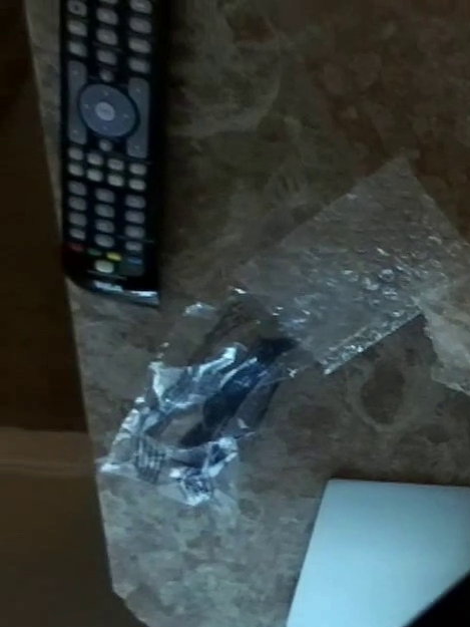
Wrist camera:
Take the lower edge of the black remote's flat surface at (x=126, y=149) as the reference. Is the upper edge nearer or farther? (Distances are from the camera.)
Nearer.
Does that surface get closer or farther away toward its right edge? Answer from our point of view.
Closer.
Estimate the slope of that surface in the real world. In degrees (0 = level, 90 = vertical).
0°.
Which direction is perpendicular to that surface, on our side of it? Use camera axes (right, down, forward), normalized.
x=-0.36, y=0.32, z=-0.88
